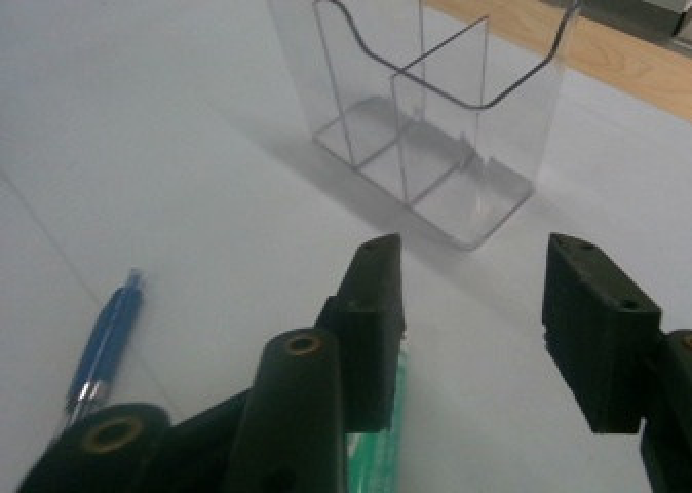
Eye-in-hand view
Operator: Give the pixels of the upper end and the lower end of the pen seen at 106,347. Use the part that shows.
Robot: 139,270 and 67,435
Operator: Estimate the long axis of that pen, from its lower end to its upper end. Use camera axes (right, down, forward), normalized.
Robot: (0.12, -0.84, 0.53)
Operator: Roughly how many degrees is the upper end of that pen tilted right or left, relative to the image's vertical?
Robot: 24 degrees right
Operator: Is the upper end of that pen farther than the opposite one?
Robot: yes
